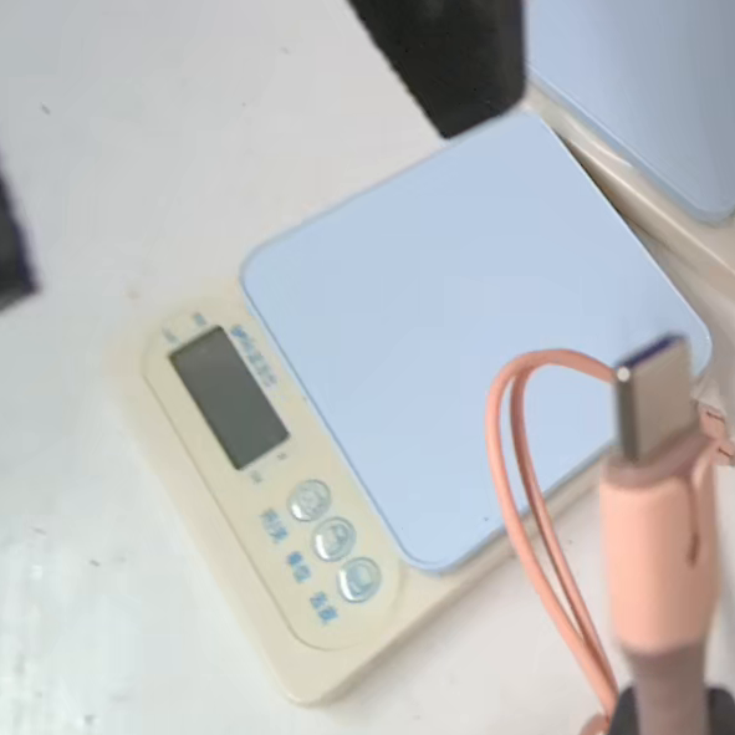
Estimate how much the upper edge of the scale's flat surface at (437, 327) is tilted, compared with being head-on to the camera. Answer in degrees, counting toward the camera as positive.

-23

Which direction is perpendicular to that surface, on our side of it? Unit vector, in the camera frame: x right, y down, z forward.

[-0.14, -0.36, -0.92]

